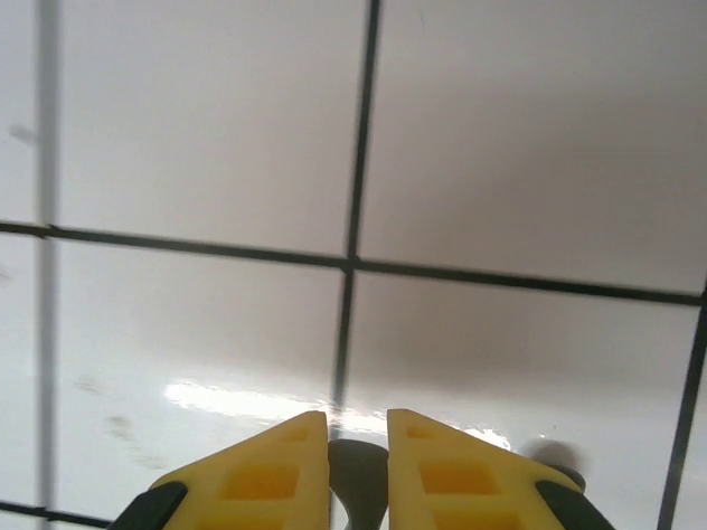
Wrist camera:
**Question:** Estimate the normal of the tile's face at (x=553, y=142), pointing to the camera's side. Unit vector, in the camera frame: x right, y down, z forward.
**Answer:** (-0.11, 0.10, -0.99)

